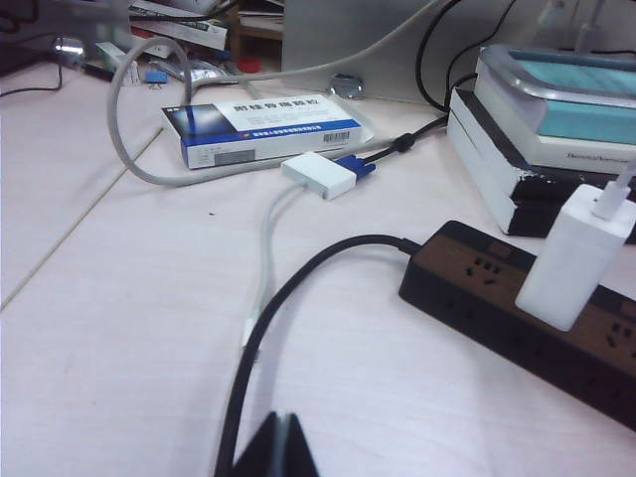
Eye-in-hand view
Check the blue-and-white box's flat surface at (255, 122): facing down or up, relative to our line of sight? up
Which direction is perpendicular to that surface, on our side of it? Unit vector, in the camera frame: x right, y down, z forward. (0.10, -0.79, -0.61)
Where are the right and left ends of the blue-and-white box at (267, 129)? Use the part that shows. (361, 117) and (168, 141)
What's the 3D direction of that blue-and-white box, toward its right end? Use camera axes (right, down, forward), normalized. (0.88, -0.22, 0.43)
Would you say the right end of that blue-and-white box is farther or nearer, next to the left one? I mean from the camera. farther
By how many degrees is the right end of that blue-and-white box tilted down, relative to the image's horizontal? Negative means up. -7
